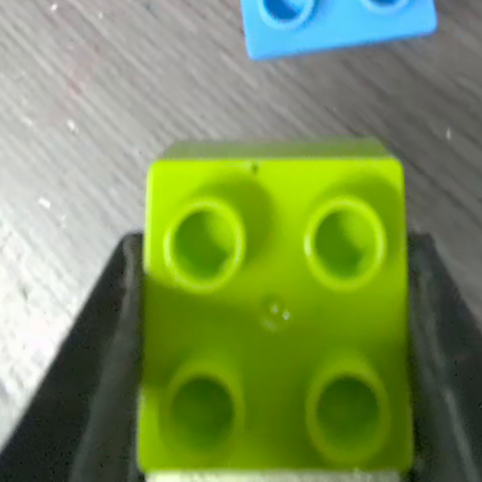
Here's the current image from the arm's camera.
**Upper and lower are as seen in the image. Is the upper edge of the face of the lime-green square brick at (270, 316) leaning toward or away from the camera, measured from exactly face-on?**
toward

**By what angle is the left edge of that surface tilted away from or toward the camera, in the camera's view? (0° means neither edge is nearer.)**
away by 6°

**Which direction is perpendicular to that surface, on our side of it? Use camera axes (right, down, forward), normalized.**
x=-0.14, y=0.21, z=-0.97

